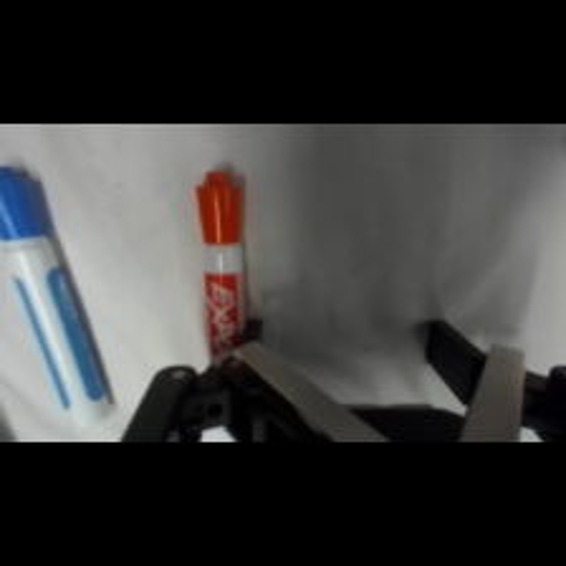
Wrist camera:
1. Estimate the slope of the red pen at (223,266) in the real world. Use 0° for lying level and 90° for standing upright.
0 deg
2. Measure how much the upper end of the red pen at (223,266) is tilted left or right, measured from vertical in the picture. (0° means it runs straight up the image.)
Left by 3 deg
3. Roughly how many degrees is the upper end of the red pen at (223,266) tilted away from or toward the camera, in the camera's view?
Toward the camera by 13 deg
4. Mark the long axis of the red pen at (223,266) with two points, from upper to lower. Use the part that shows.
(218,172) and (228,356)
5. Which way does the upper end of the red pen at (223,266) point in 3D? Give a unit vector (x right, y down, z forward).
[0.00, -0.96, -0.26]
